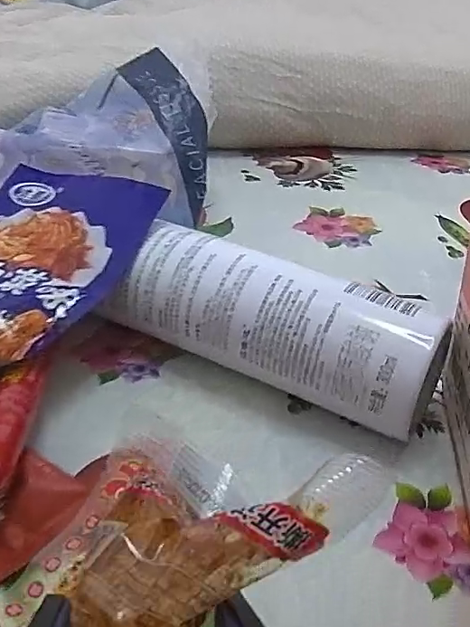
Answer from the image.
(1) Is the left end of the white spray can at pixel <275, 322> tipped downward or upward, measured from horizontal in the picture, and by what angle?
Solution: upward by 23°
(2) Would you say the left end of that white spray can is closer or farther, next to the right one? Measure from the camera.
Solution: farther
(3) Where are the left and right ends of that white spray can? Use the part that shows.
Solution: <116, 260> and <429, 391>
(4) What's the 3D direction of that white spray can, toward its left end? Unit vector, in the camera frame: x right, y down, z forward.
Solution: (-0.84, -0.35, 0.42)
